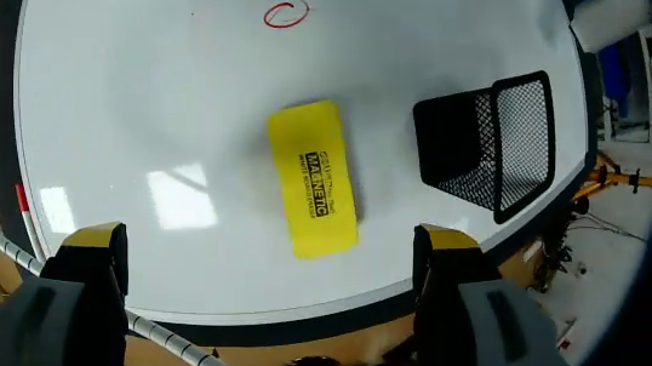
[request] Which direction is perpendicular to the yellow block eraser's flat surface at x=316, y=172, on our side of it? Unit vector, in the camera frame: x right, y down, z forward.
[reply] [0.15, 0.21, -0.97]
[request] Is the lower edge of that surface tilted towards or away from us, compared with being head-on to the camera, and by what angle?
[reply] 10° away
